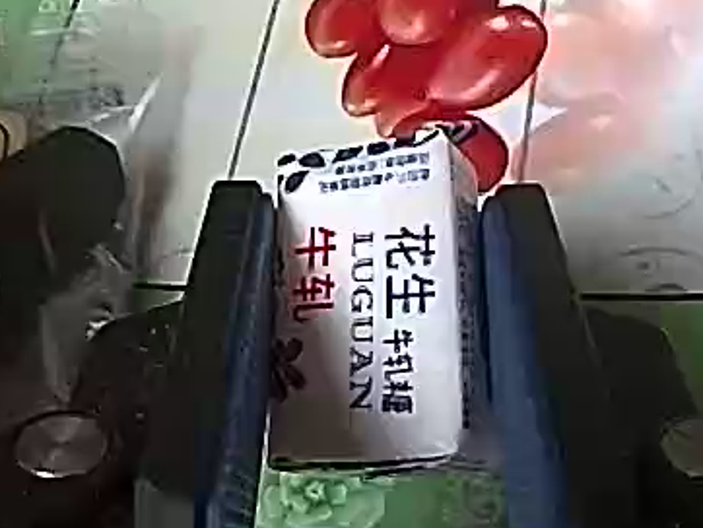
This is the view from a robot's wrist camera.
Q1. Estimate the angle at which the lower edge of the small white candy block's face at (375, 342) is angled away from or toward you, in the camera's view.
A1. Toward by 11°

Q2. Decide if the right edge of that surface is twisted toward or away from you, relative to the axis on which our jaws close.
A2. Toward

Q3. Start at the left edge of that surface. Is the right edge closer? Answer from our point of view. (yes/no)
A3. Yes

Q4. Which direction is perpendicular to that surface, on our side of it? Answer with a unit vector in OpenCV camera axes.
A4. x=-0.34, y=-0.24, z=-0.91

